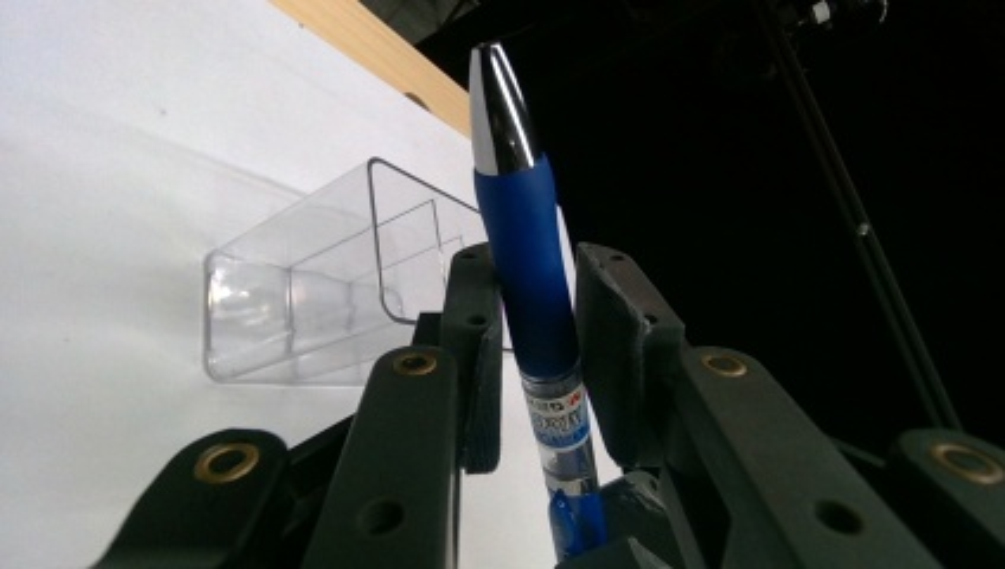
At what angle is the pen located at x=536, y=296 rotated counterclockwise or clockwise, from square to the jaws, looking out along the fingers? 12 deg counterclockwise
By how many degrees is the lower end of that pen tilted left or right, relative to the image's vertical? 11 deg right
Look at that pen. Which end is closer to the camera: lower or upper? upper
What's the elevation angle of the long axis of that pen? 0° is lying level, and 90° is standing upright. 19 deg
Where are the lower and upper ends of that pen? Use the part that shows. x=588, y=555 and x=485, y=44
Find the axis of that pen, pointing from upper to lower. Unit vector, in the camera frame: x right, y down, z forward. x=0.20, y=0.83, z=0.52
